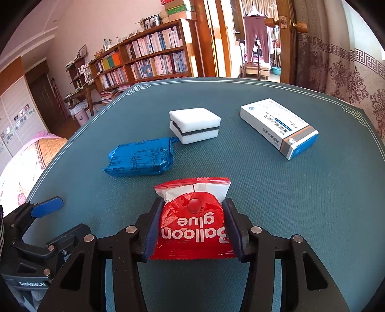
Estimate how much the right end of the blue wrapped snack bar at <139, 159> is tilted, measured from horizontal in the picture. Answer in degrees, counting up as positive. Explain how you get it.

Ends: right <177, 150>; left <102, 167>
Result: 13

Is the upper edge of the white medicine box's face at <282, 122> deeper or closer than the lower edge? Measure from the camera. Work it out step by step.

Normal (right, down, forward): (-0.19, -0.67, -0.72)
Result: Deeper

